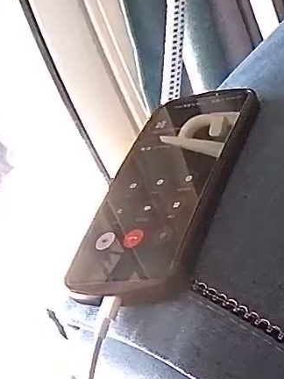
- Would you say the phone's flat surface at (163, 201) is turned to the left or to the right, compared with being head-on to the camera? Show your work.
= Normal (right, down, forward): (-0.40, -0.75, -0.52)
Result: To the left
